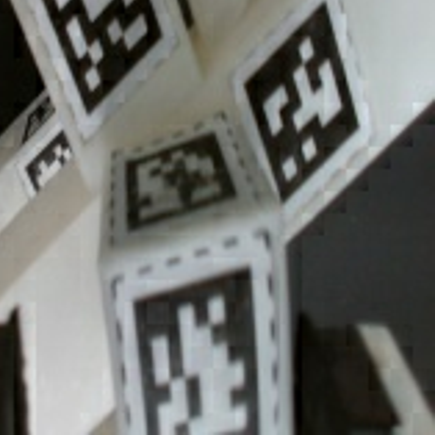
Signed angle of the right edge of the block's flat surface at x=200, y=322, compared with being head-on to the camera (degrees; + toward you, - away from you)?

-9

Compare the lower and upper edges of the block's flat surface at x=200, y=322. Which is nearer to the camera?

Upper.

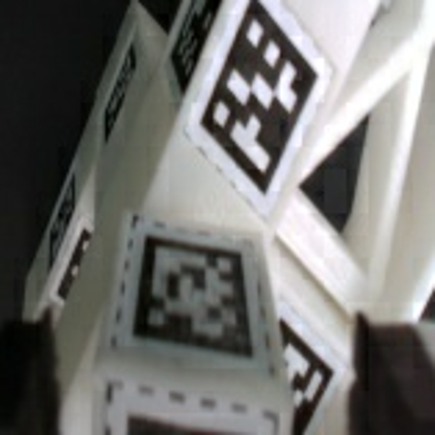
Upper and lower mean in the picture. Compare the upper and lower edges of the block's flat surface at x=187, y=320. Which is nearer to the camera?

Lower.

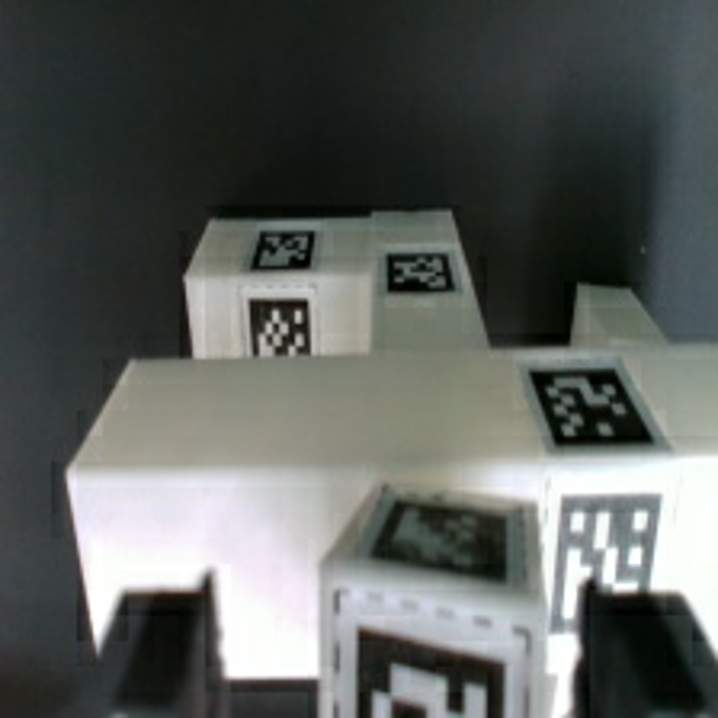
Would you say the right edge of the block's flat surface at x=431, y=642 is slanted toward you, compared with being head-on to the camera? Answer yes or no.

Yes.

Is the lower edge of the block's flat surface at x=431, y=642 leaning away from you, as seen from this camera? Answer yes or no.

Yes.

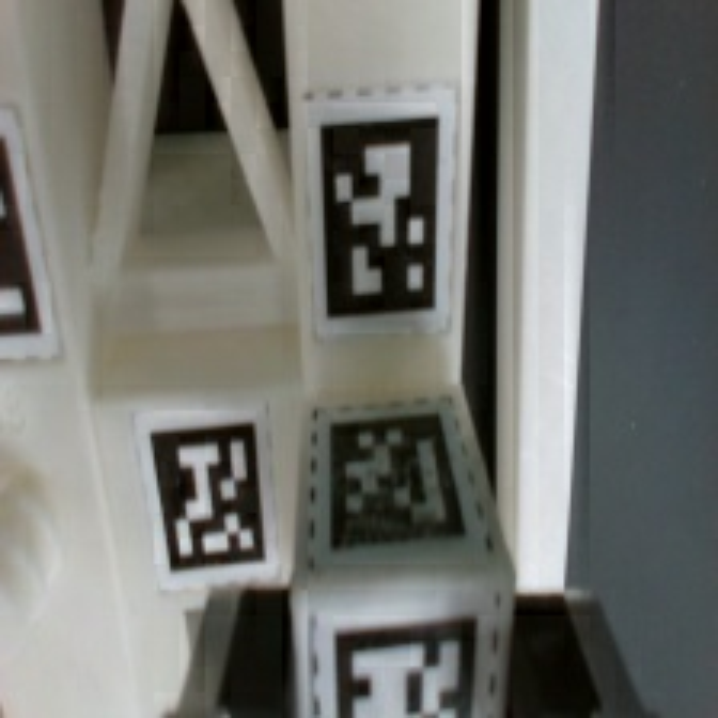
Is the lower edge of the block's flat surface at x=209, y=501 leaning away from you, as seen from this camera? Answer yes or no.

Yes.

